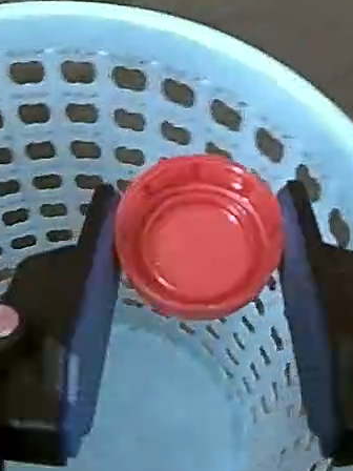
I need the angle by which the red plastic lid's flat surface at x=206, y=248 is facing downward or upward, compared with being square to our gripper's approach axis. 35 degrees up
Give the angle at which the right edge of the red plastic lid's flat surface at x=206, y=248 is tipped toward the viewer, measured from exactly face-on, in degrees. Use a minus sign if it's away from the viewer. 0
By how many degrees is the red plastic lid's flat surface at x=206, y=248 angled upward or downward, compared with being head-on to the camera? 1 degree up
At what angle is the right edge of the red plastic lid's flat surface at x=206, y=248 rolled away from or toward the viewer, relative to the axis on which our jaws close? 1 degree toward
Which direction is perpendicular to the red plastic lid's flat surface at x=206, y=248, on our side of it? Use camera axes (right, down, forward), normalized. x=-0.05, y=-0.04, z=-1.00
